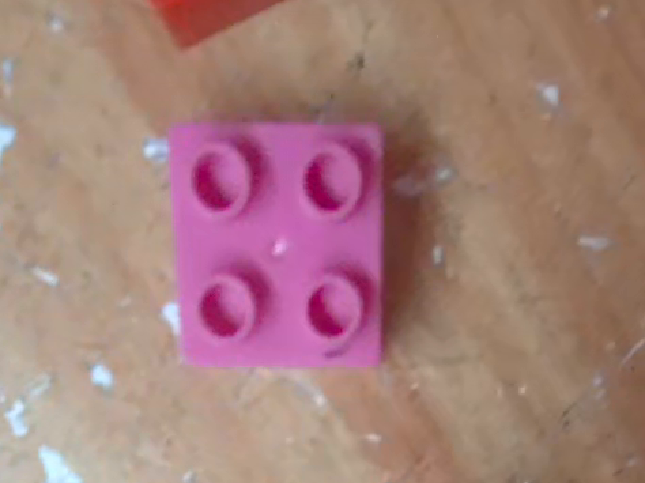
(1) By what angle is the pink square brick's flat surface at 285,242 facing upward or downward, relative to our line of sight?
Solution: 3° upward
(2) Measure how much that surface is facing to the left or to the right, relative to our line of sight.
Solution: 4° to the left
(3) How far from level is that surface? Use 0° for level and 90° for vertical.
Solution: 1°
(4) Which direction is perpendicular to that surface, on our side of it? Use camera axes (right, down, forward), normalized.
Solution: x=-0.04, y=-0.06, z=-1.00
